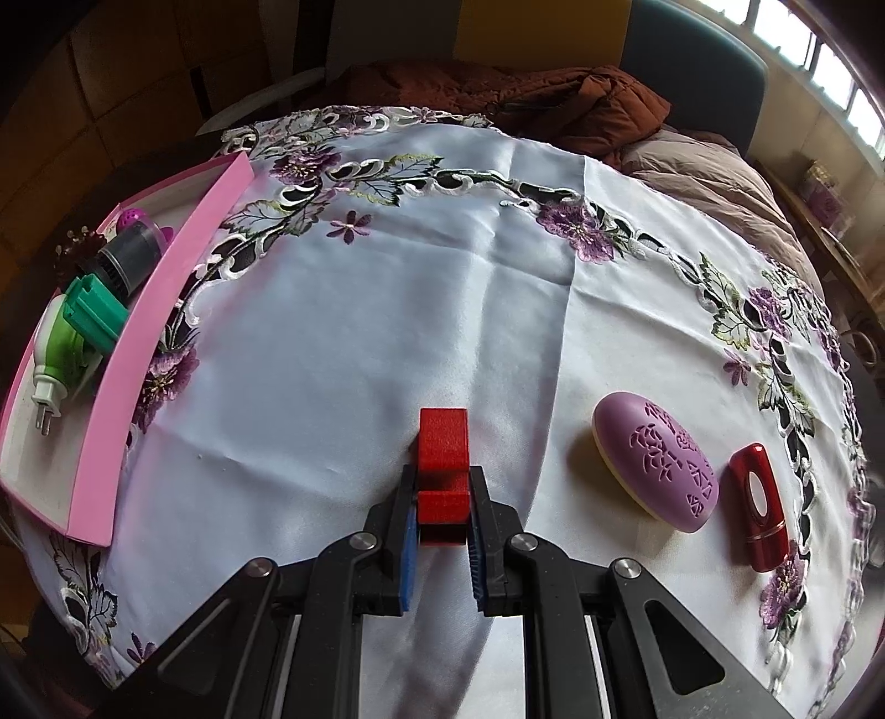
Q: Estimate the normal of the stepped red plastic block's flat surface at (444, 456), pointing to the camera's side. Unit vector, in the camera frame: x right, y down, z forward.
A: x=-0.05, y=-0.47, z=-0.88
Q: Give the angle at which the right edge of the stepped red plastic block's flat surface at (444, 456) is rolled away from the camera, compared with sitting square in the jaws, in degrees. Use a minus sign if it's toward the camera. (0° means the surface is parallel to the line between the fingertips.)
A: -3
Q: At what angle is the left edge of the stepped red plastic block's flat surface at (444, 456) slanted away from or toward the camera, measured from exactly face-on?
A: 2 deg away.
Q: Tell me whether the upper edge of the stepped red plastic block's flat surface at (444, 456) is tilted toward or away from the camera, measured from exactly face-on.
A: Away.
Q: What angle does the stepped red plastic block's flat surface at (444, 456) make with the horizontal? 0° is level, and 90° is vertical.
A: 7 deg.
